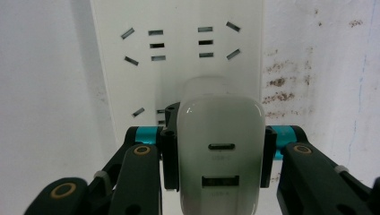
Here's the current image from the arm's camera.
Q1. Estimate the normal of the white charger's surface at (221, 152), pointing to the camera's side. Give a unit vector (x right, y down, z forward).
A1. (-0.01, 0.25, -0.97)

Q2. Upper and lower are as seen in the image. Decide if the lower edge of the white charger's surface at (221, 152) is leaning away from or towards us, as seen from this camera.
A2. away from us

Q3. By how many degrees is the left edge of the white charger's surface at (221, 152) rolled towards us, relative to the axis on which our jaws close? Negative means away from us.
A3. -1

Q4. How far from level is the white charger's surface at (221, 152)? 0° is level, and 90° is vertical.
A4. 2 deg

